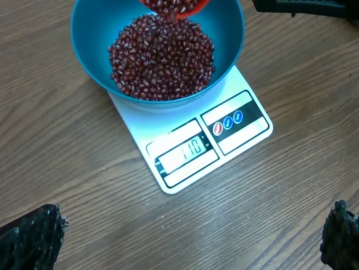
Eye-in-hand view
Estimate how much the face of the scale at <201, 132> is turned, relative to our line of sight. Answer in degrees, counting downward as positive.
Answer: -9
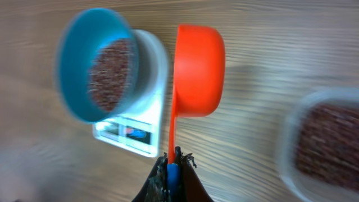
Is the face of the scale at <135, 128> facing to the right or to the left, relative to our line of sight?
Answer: Left
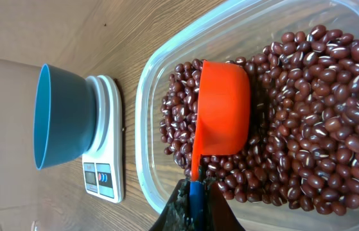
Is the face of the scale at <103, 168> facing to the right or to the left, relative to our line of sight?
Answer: Left
